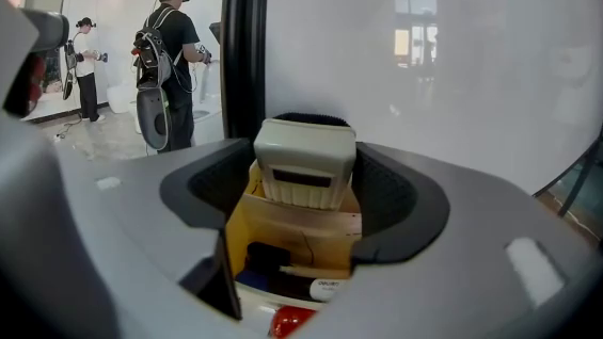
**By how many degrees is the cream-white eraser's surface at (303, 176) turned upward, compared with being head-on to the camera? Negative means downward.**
-56

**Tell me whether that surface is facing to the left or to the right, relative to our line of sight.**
Left

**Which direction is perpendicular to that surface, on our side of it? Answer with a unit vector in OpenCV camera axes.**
x=-0.16, y=0.80, z=-0.58

